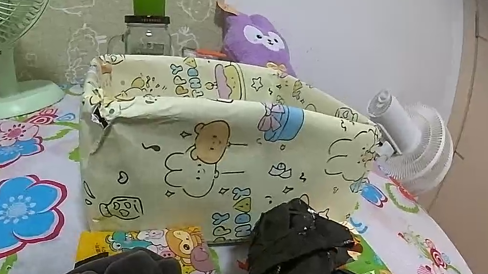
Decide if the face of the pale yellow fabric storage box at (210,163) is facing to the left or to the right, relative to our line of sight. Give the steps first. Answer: Normal (right, down, forward): [0.42, 0.42, -0.80]
Result: Right.
